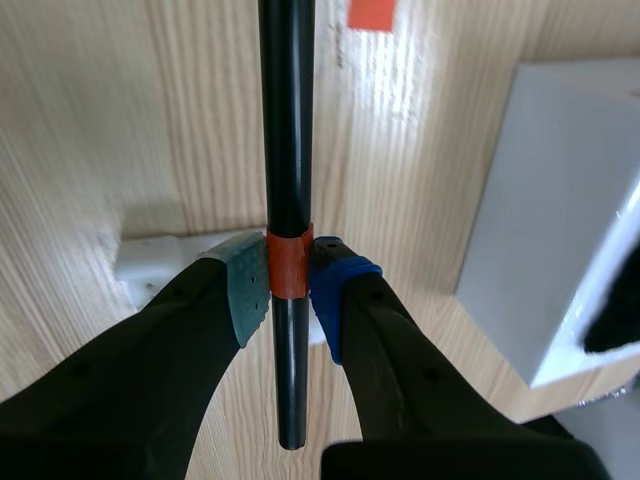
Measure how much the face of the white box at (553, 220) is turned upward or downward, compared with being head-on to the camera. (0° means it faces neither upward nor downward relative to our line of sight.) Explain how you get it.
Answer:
Normal (right, down, forward): [-0.97, 0.15, -0.20]
Result: 11 deg down
